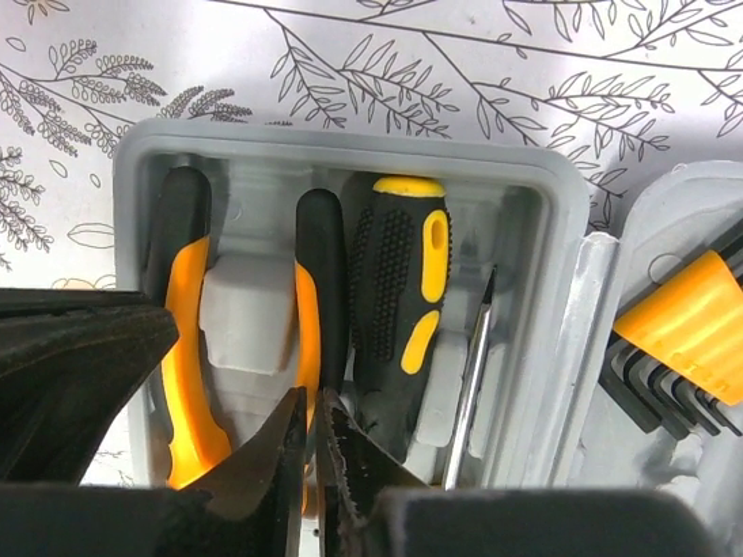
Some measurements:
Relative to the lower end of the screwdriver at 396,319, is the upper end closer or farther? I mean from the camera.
closer
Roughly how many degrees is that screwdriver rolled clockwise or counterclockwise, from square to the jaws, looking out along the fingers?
CW by 3°
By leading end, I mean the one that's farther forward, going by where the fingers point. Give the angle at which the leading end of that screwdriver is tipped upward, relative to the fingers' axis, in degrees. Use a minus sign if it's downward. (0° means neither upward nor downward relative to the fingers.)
64
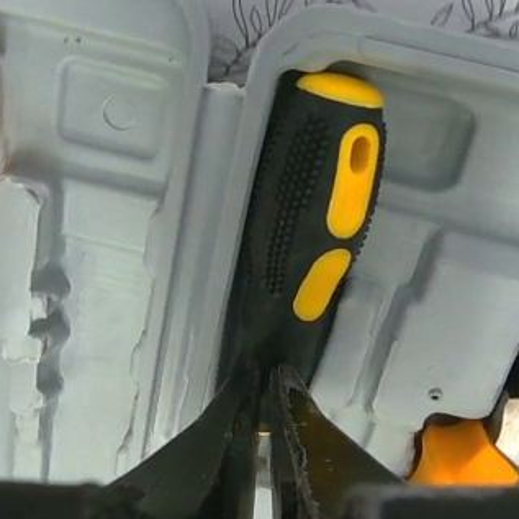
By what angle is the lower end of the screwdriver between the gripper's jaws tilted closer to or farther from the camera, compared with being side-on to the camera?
farther by 21°
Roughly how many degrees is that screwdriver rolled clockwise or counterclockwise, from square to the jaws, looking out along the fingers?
CW by 14°
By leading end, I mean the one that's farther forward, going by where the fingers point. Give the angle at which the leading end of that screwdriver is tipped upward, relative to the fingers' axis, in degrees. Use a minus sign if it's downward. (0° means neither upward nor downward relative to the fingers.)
66
